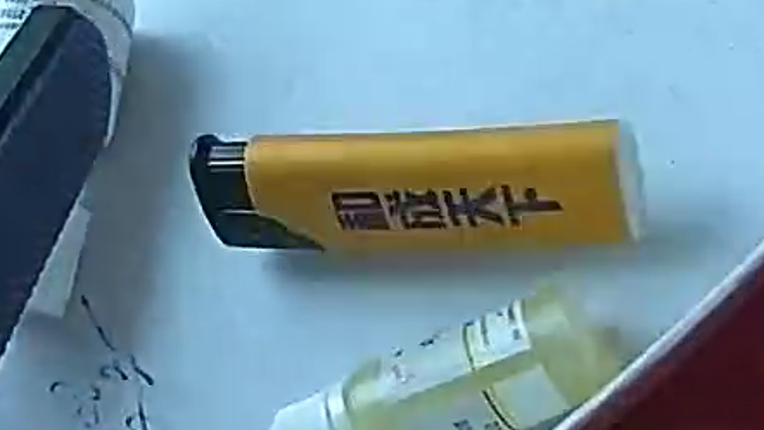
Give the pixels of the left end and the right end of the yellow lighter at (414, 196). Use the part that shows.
(191, 196) and (638, 182)
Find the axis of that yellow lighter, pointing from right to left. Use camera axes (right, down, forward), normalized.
[-0.93, 0.02, 0.37]
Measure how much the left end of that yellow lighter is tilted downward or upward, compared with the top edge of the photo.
Down by 2°.
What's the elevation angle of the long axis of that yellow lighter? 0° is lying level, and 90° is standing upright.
2°.
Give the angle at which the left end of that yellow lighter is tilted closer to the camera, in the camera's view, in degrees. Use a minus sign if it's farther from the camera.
-21
